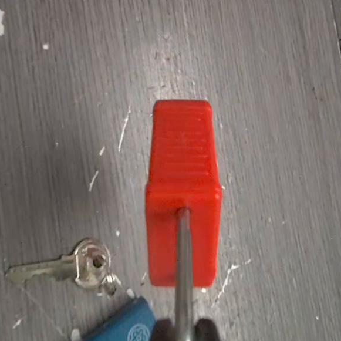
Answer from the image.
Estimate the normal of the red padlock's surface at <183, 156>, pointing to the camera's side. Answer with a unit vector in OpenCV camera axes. [0.00, -0.78, -0.63]
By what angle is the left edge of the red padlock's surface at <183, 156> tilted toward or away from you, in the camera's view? toward by 2 degrees
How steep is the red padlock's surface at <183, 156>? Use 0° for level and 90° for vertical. 53 degrees
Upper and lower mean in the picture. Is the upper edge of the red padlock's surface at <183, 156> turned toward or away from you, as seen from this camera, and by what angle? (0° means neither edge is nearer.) away by 53 degrees
